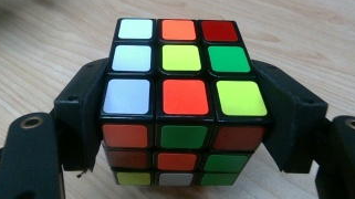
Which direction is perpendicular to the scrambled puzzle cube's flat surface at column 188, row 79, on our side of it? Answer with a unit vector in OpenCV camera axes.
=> [0.09, -0.58, -0.81]
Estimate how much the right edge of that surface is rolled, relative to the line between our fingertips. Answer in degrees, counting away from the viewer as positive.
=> 0
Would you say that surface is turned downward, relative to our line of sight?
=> no
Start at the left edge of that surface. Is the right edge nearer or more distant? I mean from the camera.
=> more distant
